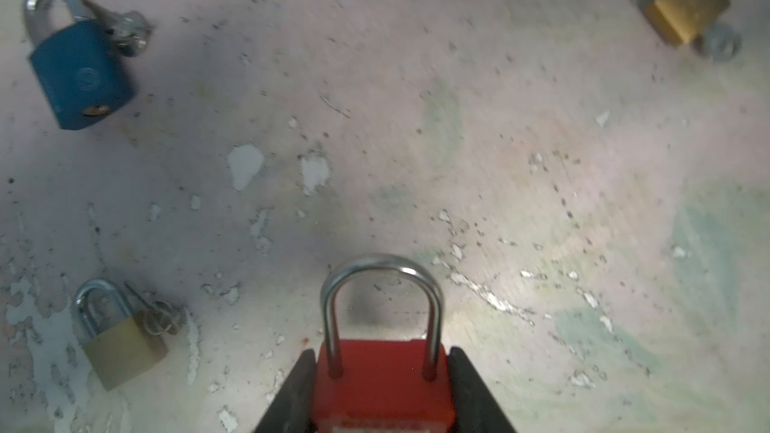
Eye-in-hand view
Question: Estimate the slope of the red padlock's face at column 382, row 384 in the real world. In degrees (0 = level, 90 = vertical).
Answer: 69 degrees

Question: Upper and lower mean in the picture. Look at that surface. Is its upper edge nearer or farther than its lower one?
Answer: farther

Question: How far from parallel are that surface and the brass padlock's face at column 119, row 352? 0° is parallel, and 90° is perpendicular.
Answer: 68 degrees

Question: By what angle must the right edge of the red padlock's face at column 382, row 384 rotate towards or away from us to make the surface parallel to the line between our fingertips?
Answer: turn it away from us by 1 degree

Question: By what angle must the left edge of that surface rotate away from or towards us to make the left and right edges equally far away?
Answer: turn it towards us by 1 degree

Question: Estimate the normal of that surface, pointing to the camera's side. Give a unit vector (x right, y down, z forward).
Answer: x=-0.01, y=-0.85, z=-0.52

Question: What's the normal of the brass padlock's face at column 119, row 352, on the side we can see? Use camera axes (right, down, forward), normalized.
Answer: x=-0.06, y=0.16, z=-0.98

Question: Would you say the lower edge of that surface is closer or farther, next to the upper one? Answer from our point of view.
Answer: farther

